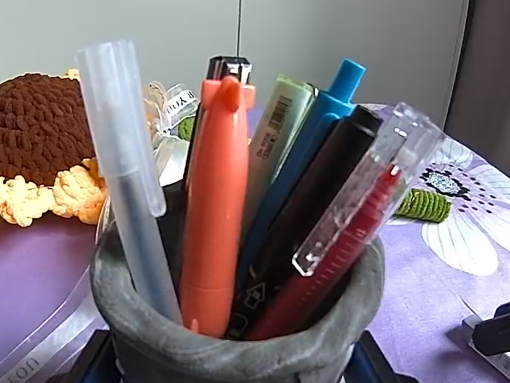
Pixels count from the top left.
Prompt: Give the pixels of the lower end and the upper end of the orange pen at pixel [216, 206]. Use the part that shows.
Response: [204, 336] and [230, 76]

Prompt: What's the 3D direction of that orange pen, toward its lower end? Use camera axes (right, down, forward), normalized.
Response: x=-0.12, y=0.95, z=0.27

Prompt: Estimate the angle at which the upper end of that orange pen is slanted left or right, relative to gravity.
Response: Right by 4 degrees.

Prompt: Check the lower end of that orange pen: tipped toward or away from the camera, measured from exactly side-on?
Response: Away.

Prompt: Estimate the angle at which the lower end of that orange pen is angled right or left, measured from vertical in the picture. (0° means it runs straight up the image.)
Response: Left by 6 degrees.

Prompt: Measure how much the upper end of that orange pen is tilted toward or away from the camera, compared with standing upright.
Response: Away by 13 degrees.

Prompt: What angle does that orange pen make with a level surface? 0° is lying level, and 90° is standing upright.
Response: 76 degrees.

